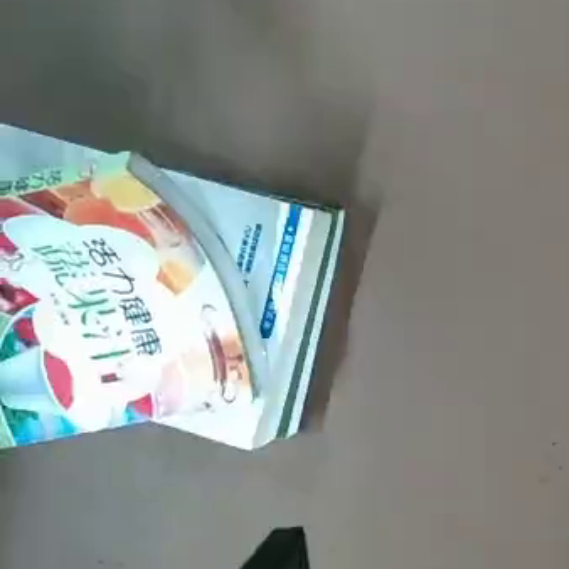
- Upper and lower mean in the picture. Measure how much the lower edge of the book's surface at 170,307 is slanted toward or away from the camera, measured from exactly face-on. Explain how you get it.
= Normal (right, down, forward): (-0.13, 0.04, -0.99)
Result: 4 deg away from the camera
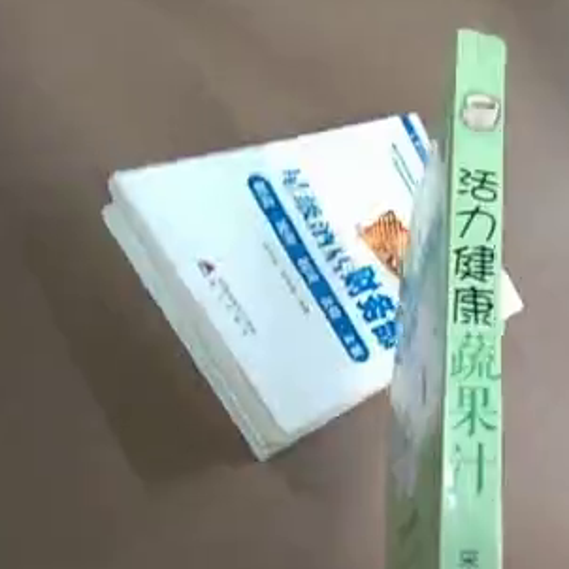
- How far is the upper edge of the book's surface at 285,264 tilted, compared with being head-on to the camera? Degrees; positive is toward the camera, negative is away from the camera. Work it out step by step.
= Normal (right, down, forward): (0.37, -0.42, -0.83)
Result: -28
